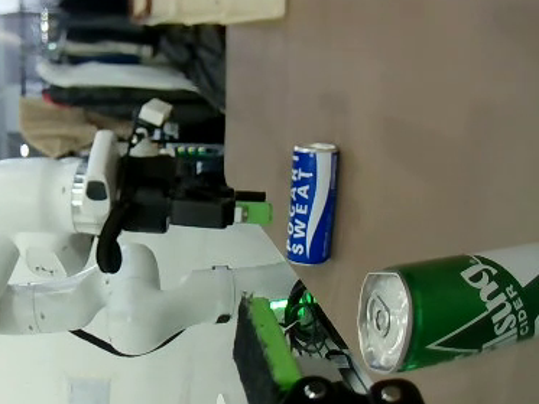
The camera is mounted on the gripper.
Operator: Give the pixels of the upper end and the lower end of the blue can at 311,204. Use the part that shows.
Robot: 316,143 and 305,264
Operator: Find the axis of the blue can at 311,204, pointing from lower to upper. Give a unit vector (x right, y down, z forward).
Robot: (0.08, -0.98, -0.18)
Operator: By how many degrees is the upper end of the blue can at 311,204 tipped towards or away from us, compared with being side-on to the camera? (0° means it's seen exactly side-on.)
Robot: towards us by 10 degrees
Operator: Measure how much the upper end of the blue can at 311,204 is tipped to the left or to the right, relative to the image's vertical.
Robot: to the right by 5 degrees
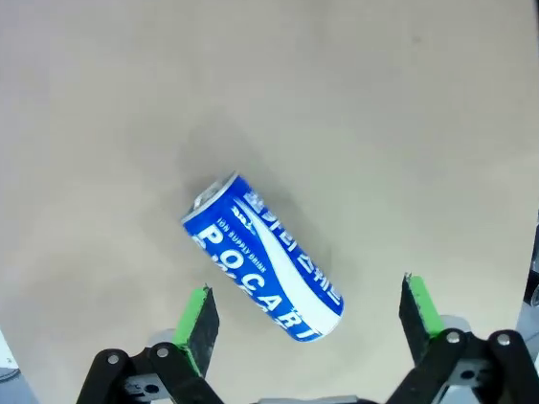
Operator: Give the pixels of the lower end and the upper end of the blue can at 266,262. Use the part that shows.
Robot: 329,332 and 206,189
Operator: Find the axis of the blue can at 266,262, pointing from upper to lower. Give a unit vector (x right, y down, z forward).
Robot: (0.59, 0.76, 0.27)
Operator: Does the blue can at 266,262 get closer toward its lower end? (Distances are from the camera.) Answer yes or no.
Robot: no
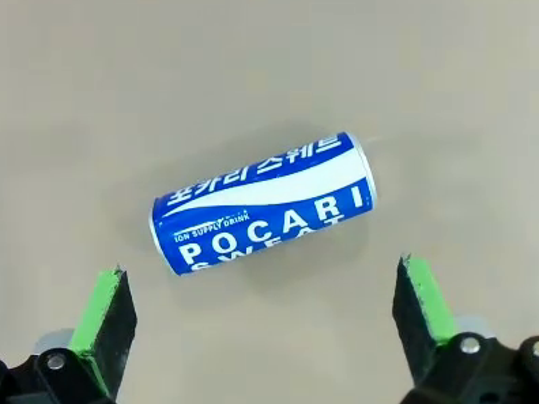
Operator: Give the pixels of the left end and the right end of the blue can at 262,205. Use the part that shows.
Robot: 156,244 and 368,163
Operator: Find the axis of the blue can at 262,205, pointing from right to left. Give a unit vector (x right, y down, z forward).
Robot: (-0.93, 0.36, 0.04)
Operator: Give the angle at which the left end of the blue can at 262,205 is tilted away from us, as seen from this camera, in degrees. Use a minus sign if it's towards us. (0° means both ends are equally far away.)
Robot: 3
